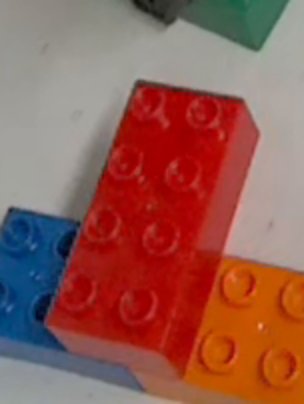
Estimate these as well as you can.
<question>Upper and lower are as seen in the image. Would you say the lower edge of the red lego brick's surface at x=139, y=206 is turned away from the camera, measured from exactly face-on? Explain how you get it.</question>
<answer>Normal (right, down, forward): [-0.24, -0.38, -0.89]
Result: No</answer>
